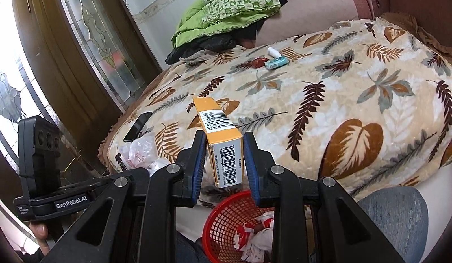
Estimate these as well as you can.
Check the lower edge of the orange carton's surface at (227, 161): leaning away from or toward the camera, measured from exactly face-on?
away

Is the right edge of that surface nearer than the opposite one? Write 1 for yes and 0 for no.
0

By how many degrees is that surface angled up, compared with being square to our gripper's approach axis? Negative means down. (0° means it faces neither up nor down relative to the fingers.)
1

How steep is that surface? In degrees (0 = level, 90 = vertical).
82°

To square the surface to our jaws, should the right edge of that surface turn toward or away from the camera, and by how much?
turn it 12° toward the camera

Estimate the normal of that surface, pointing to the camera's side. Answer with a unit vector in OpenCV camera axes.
[0.23, 0.45, -0.86]

